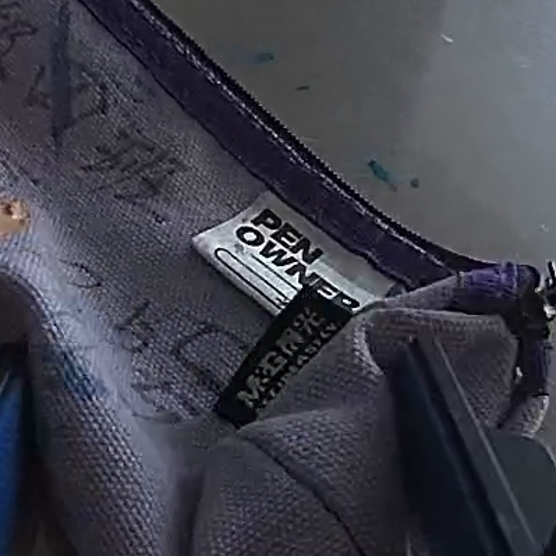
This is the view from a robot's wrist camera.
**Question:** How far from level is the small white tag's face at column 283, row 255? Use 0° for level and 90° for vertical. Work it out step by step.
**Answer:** Normal (right, down, forward): (0.32, -0.67, -0.67)
Up: (0.19, -0.63, -0.75)
Result: 9°.

